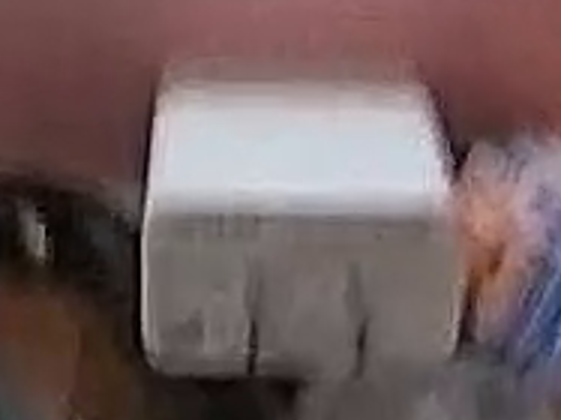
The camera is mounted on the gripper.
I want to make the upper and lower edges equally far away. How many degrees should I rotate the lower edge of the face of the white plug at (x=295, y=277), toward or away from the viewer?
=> turn it toward the viewer by 21 degrees
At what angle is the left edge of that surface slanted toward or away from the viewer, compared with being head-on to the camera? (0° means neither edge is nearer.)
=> toward by 5 degrees
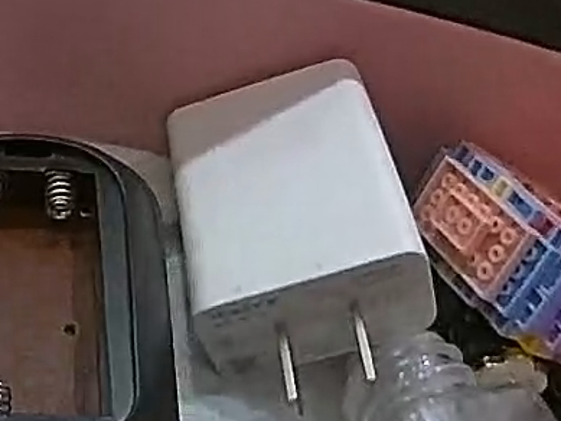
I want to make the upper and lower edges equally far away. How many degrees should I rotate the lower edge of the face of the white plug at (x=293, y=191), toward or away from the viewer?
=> turn it away from the viewer by 41 degrees
